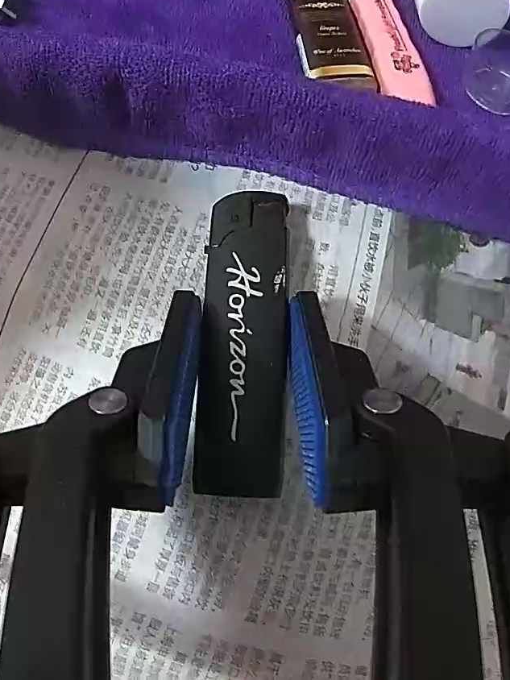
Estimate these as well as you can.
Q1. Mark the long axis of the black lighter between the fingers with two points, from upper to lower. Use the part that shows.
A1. 256,190 and 234,498

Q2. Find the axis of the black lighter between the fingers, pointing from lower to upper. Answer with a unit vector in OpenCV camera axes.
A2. x=0.06, y=-0.98, z=0.19

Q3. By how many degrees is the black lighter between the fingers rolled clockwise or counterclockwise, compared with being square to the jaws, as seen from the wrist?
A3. 5° CW

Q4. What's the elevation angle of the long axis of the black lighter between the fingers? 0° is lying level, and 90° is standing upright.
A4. 5°

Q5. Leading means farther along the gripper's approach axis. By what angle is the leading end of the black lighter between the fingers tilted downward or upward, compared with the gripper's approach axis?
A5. 46° up

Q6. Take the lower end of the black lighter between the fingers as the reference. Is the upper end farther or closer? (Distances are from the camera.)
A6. Farther

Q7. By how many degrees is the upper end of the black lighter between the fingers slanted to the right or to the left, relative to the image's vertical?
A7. 4° right

